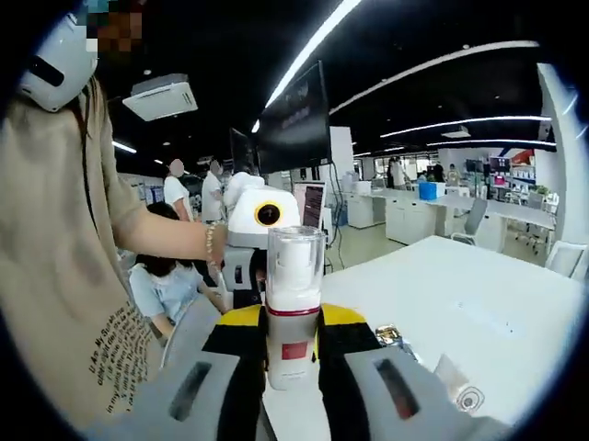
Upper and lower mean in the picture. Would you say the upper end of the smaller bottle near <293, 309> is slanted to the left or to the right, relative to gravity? to the right
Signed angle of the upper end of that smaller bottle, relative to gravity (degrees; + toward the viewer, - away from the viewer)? -6
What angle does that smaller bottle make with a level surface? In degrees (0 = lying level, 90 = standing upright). 78 degrees
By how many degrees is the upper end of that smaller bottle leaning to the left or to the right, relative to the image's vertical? 4 degrees to the right
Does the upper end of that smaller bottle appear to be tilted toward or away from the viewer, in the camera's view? toward the viewer
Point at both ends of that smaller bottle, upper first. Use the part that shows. <298, 226> and <287, 390>
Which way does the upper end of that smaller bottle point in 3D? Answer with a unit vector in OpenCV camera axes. [0.05, -1.00, -0.08]
